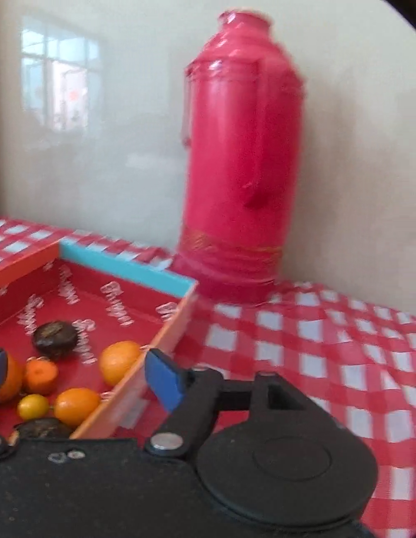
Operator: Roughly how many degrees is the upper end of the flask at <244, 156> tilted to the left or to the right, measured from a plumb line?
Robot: 3 deg left.
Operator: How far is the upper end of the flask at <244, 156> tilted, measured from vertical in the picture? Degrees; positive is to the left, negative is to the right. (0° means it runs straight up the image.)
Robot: -3
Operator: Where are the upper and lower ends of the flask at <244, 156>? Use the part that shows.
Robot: <239, 10> and <223, 303>
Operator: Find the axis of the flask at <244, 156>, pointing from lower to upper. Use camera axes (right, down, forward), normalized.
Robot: [0.15, -0.89, -0.42]
